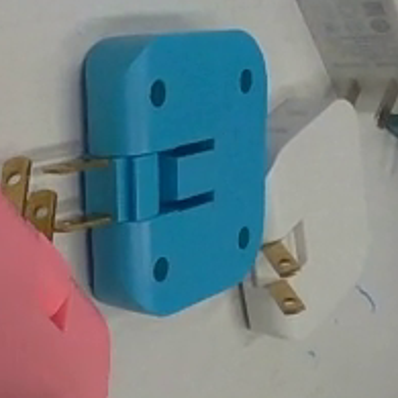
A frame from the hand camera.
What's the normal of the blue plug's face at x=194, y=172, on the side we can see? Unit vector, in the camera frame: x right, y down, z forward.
[0.82, 0.10, -0.57]
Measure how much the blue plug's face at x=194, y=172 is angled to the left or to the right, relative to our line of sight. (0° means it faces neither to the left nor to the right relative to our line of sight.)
To the right by 55 deg.
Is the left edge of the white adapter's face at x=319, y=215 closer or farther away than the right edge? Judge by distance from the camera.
Closer.
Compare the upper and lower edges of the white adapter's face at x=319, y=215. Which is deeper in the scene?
The lower edge.
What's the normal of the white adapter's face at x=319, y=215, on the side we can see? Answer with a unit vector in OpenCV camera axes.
[0.82, 0.11, -0.57]
